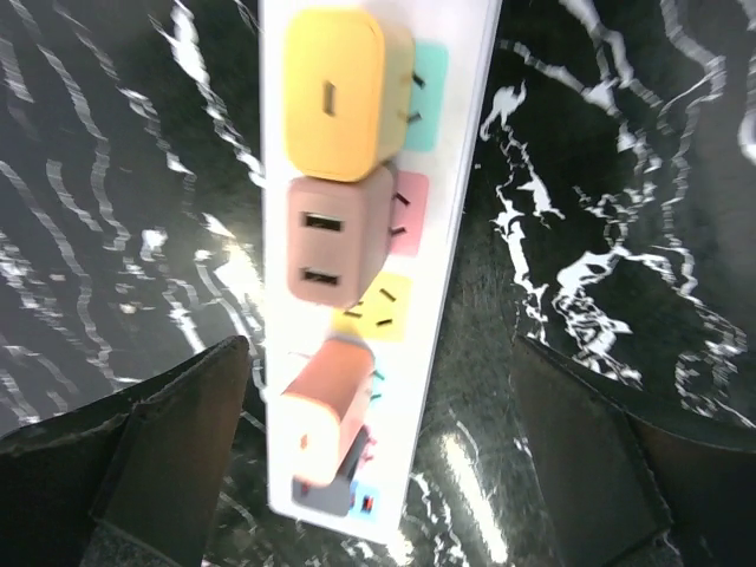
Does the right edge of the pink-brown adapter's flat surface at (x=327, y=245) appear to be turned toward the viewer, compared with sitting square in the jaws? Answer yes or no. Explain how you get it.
Normal (right, down, forward): [-0.22, 0.42, -0.88]
Line between the fingertips: [1.00, -0.01, -0.01]
Result: Yes.
